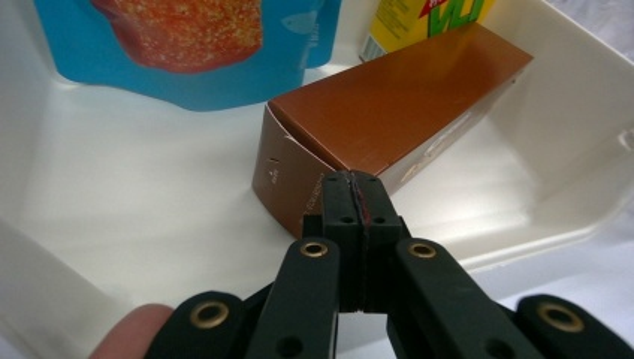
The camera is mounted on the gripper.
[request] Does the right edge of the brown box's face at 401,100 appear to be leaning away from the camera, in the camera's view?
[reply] yes
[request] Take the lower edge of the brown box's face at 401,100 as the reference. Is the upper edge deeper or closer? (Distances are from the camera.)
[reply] deeper
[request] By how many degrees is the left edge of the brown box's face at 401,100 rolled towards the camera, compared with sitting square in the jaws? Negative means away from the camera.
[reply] 12
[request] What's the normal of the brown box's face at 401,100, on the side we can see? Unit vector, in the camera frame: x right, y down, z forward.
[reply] x=0.22, y=-0.62, z=-0.76
